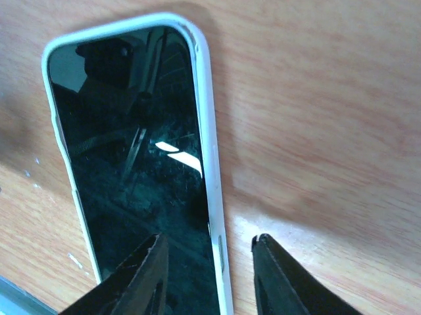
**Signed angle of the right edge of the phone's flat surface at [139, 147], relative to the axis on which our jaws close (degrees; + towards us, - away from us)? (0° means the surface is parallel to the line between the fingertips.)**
18

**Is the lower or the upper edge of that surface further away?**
Lower.

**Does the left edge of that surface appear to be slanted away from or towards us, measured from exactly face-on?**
Away.

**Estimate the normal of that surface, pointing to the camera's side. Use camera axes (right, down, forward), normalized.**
[-0.31, 0.28, -0.91]

